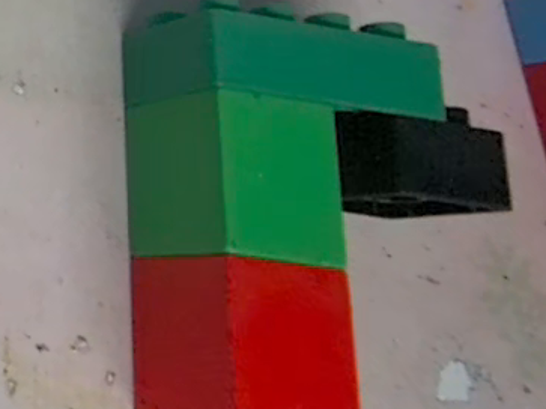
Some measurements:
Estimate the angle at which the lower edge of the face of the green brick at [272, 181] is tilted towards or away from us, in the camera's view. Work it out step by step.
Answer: Normal (right, down, forward): (0.67, -0.09, -0.73)
Result: Towards us by 9 degrees.
